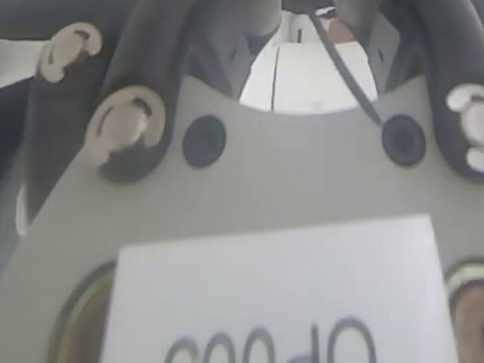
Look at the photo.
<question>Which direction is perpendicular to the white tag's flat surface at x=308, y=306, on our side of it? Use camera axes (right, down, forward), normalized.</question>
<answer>(-0.12, -0.33, -0.94)</answer>
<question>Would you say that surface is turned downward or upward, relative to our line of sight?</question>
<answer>Upward</answer>
